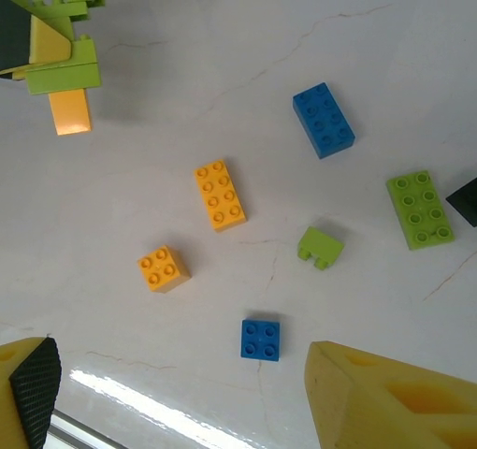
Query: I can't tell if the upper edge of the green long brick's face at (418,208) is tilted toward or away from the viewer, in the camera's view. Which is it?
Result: Away
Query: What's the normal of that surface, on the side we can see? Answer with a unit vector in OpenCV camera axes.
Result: x=-0.20, y=-0.20, z=-0.96
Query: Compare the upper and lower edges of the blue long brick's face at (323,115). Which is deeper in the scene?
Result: Upper
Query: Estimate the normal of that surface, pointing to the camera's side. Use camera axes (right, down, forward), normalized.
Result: x=-0.21, y=-0.19, z=-0.96
